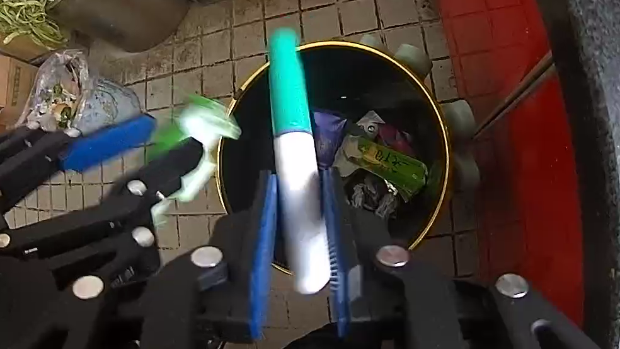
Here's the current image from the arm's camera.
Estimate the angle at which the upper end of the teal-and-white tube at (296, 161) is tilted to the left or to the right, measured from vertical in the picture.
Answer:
Left by 6°
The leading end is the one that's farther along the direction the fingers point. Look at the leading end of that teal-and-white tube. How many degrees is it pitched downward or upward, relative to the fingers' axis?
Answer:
Up by 44°
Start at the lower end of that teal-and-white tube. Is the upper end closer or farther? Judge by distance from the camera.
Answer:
Farther
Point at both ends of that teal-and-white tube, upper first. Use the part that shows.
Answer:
(284, 28) and (310, 293)
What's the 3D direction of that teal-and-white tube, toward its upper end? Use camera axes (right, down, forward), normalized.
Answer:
x=-0.10, y=-0.94, z=0.32
